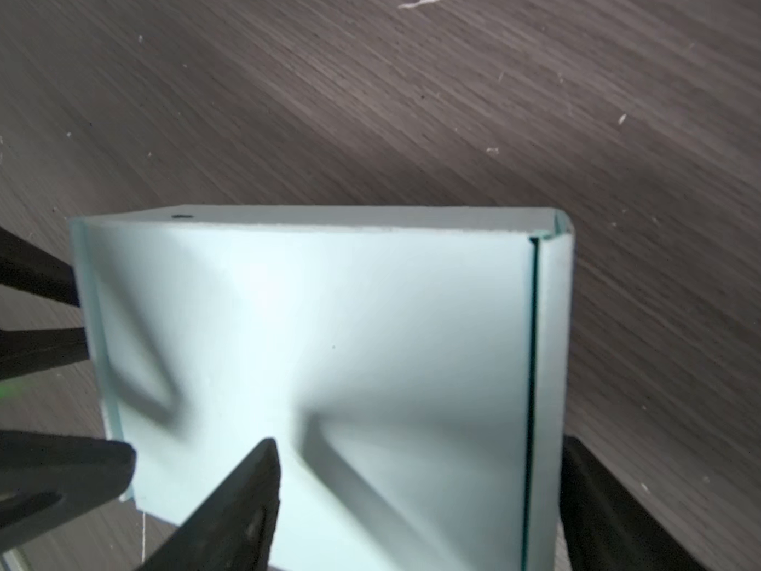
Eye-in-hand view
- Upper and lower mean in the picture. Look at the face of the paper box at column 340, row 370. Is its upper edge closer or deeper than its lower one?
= Closer
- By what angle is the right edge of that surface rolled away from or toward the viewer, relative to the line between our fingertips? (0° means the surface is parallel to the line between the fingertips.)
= 21° toward
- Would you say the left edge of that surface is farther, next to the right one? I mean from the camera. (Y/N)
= Y
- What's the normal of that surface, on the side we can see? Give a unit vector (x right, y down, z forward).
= [-0.44, 0.23, -0.87]
